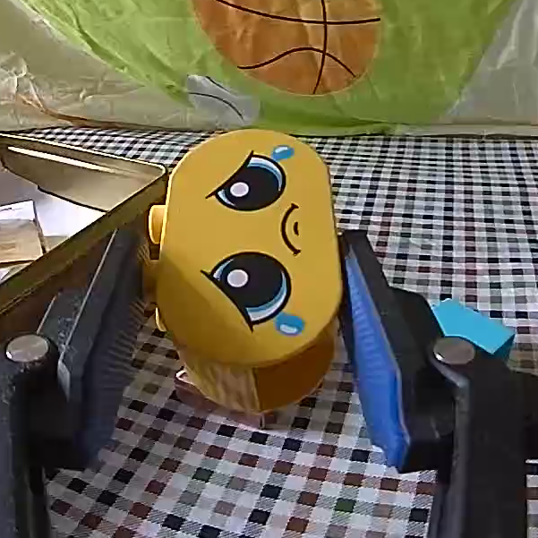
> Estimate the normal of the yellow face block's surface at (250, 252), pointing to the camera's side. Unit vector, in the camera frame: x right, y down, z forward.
(-0.05, -0.52, -0.85)
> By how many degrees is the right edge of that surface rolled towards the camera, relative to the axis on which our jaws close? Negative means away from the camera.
6
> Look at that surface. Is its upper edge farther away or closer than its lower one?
farther away
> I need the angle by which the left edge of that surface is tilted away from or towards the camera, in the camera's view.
5° away from the camera
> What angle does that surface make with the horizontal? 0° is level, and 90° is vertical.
23°
